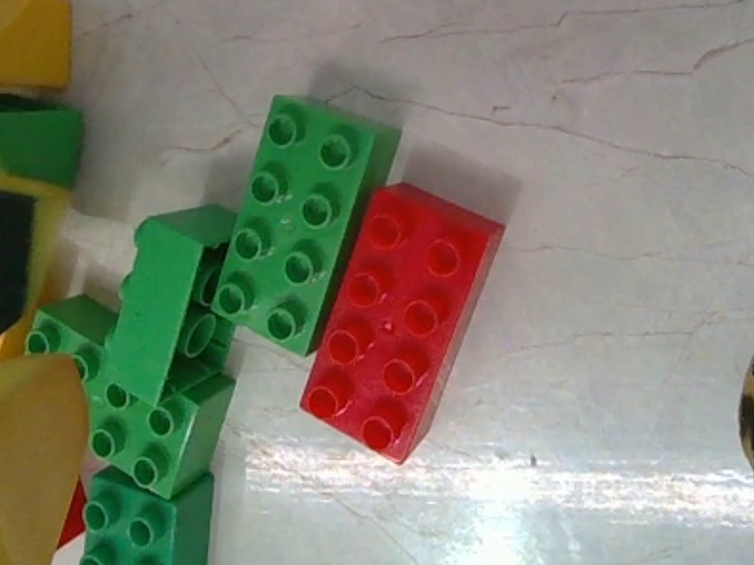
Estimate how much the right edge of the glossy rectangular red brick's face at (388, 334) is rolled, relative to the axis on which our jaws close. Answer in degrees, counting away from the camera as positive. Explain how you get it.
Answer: Normal (right, down, forward): [-0.34, 0.20, -0.92]
Line between the fingertips: [1.00, -0.01, -0.04]
Result: -17
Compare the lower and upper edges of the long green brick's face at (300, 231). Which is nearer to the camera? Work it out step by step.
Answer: Normal (right, down, forward): [-0.36, 0.21, -0.91]
Result: The upper edge.
